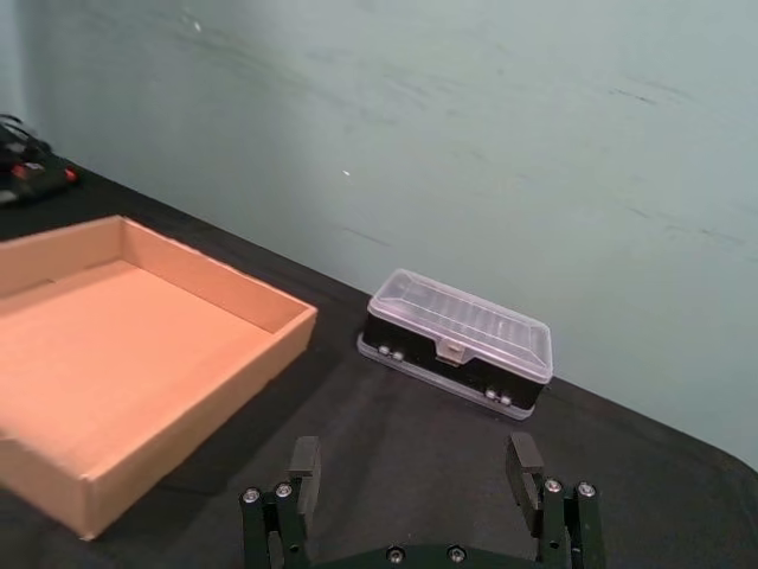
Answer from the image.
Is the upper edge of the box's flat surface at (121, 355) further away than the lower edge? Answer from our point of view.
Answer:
yes
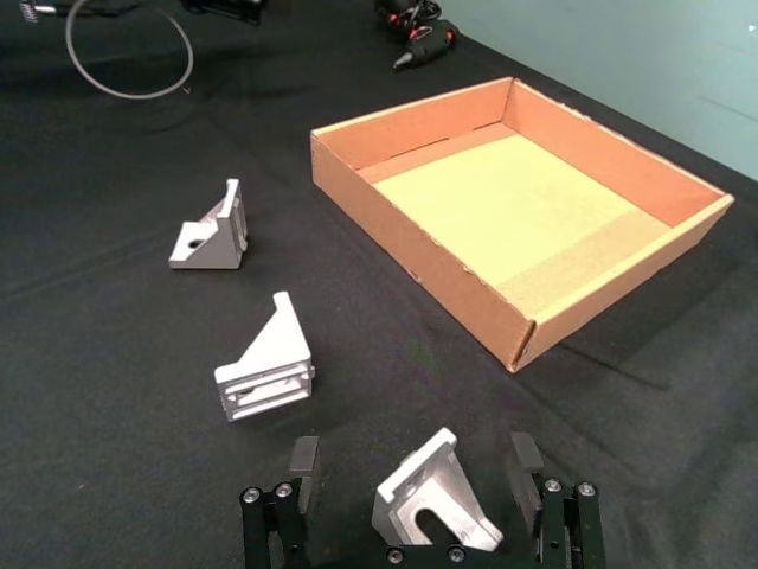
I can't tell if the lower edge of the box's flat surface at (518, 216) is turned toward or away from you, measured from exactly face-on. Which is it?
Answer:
toward
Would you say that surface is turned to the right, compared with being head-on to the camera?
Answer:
yes
